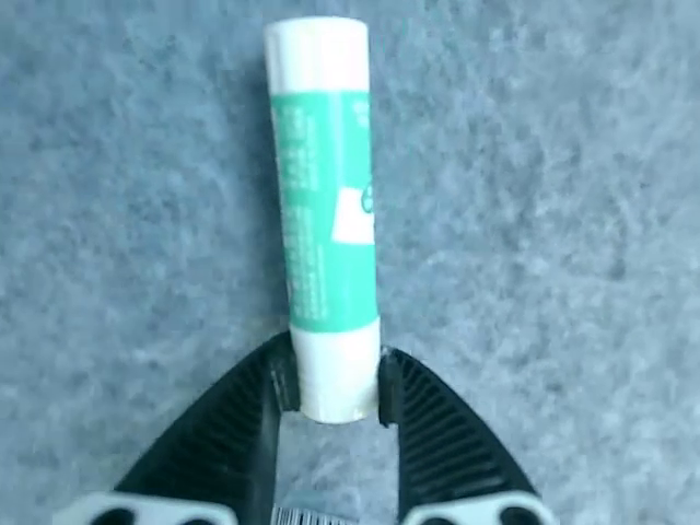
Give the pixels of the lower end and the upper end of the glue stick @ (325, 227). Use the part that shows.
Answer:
(339, 423) and (311, 18)
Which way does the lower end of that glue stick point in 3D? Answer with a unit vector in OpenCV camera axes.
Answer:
x=0.05, y=0.94, z=0.34
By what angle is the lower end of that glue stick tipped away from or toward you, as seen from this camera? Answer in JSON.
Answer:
{"direction": "away", "degrees": 18}
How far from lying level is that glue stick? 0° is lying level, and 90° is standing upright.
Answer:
1 degree.
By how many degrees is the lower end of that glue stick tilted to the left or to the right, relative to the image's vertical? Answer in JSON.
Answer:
{"direction": "right", "degrees": 4}
